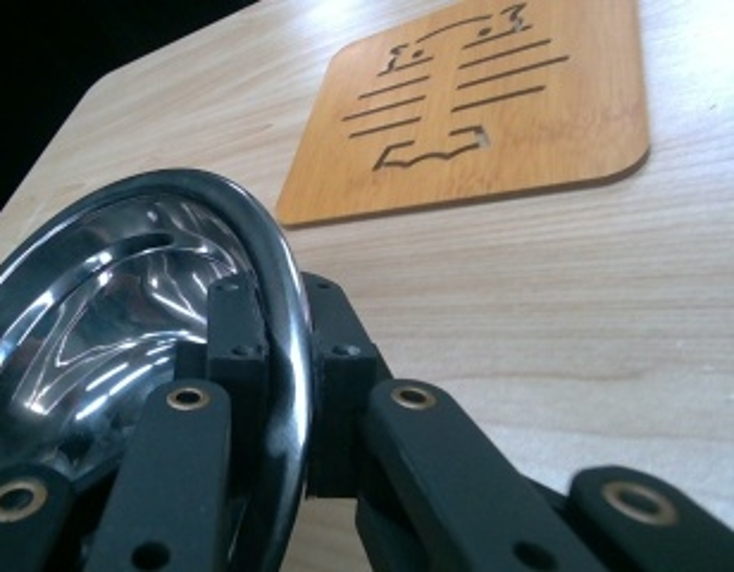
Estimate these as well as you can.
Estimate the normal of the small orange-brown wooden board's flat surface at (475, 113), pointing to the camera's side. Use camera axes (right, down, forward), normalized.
x=-0.36, y=-0.57, z=-0.74
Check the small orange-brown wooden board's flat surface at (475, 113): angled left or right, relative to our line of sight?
left
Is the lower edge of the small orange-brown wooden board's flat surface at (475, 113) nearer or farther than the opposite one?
nearer
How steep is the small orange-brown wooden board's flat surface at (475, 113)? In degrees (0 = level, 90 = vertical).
1 deg
